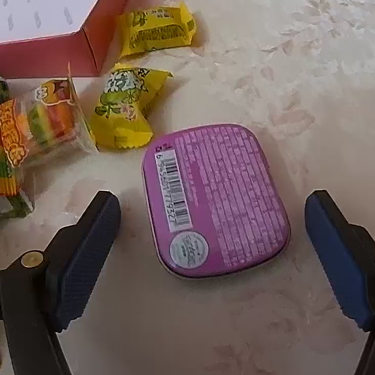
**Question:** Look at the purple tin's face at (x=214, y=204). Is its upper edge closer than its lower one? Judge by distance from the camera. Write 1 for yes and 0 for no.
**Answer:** 0

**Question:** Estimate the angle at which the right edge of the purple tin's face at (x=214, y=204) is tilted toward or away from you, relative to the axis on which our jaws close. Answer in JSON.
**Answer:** {"direction": "away", "degrees": 2}

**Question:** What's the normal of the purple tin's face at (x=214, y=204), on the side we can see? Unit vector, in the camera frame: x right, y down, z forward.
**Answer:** x=-0.04, y=-0.38, z=-0.93

